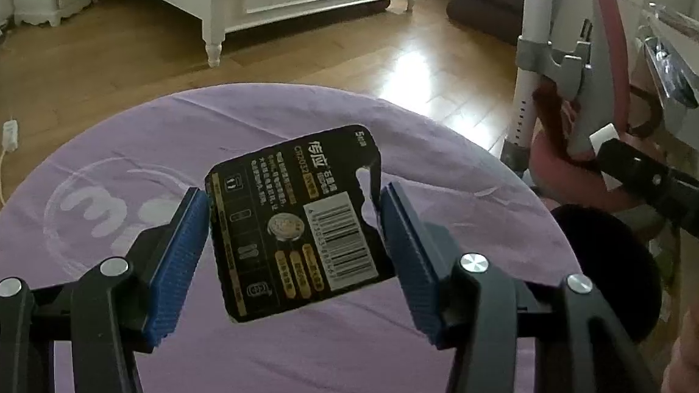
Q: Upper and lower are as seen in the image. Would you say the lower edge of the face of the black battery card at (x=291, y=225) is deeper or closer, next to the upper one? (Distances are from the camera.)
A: Closer
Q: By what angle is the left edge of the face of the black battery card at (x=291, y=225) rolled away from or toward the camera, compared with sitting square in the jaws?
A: Away from the camera by 10 degrees
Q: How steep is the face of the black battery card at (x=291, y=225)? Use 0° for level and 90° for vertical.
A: 21 degrees
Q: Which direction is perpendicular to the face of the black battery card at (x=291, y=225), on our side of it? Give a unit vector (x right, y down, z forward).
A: (-0.04, -0.44, -0.90)
